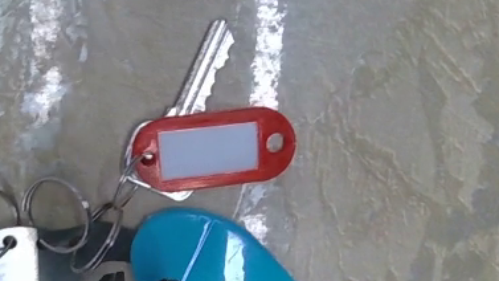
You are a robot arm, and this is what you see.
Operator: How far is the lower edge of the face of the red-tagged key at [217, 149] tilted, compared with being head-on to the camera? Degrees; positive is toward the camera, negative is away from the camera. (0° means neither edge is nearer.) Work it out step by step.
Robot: Normal (right, down, forward): [0.26, 0.12, -0.96]
Result: -8
